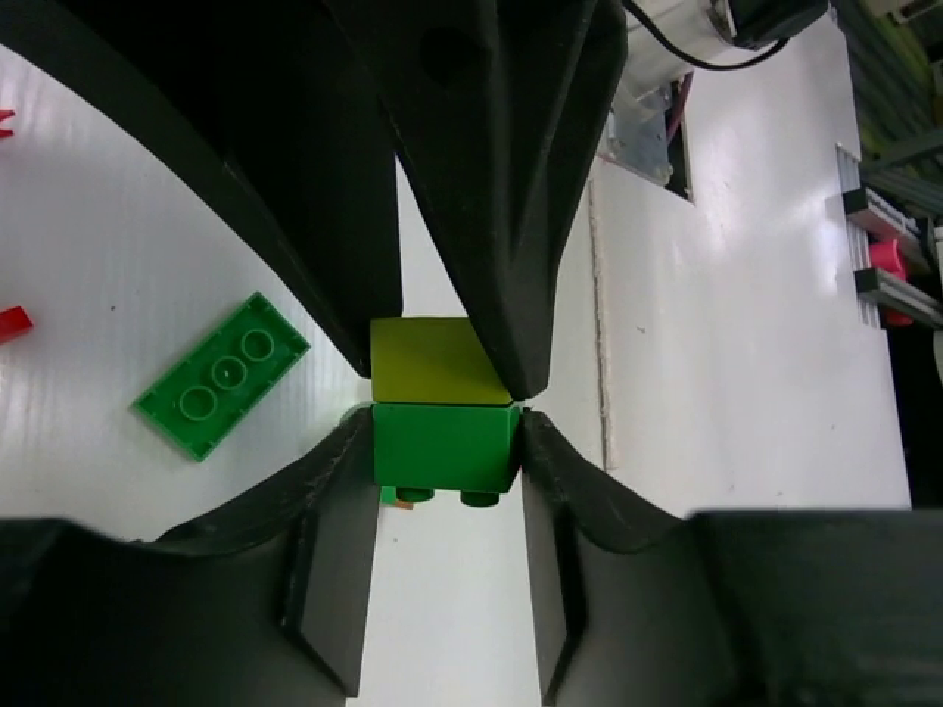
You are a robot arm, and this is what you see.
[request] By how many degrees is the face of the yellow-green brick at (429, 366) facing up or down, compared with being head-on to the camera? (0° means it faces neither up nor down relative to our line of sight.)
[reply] 0 degrees
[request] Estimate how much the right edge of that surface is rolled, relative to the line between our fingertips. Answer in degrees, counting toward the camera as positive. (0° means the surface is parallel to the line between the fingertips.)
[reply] 11
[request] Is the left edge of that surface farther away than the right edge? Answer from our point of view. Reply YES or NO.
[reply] YES
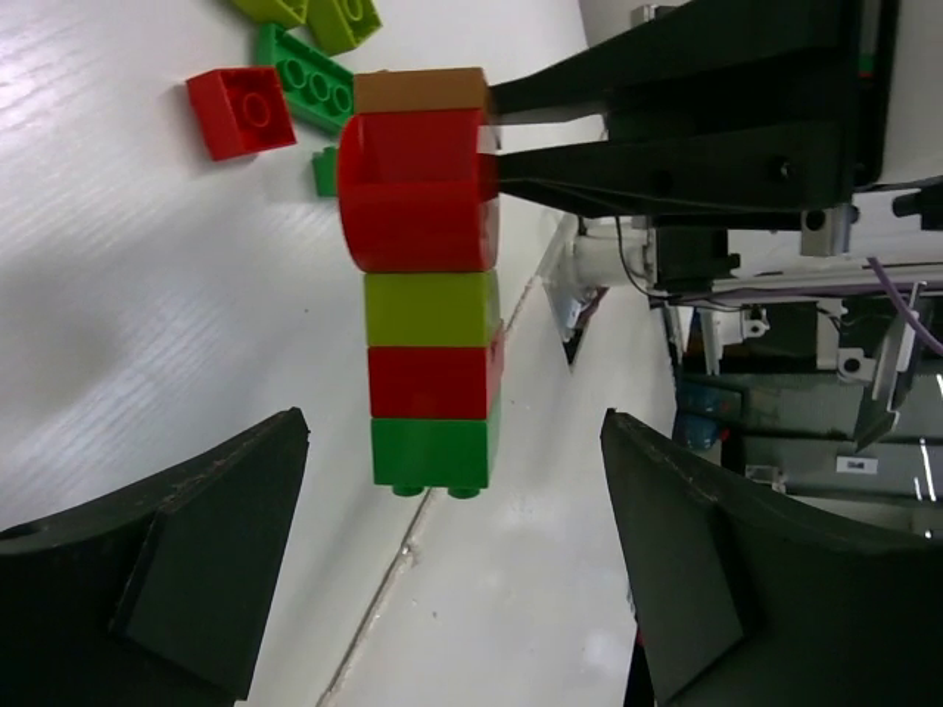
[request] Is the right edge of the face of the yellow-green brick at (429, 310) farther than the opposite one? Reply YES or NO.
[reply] NO
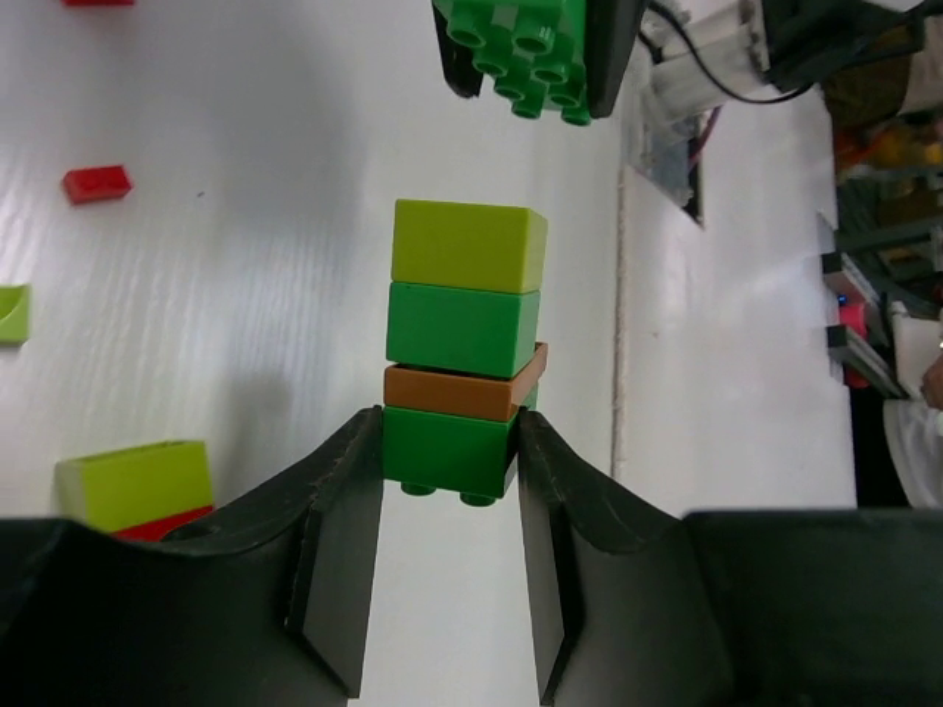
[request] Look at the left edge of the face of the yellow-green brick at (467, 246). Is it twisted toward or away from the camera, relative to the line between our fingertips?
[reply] away from the camera
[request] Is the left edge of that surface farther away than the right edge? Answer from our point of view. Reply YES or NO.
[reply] YES
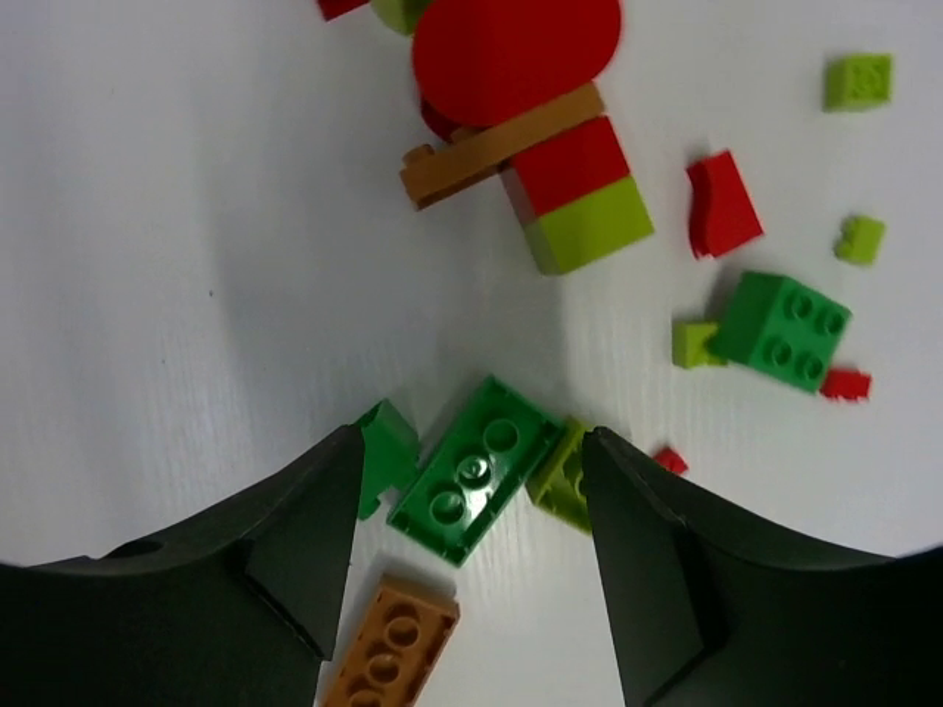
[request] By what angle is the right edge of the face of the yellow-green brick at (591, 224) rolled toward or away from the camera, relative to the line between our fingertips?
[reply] away from the camera by 5 degrees
